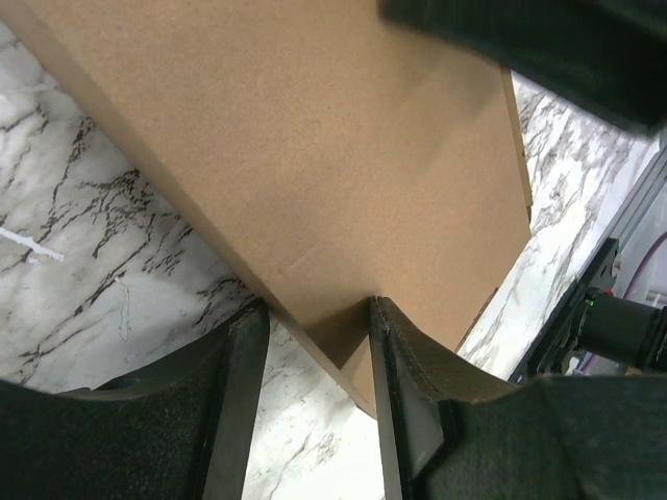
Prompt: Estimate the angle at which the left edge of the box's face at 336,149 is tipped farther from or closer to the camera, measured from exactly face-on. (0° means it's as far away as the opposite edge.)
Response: closer to the camera by 41 degrees

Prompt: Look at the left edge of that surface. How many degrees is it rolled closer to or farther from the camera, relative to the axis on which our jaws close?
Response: closer to the camera by 41 degrees

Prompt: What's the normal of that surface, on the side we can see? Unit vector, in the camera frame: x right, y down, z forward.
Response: x=0.65, y=0.24, z=-0.72

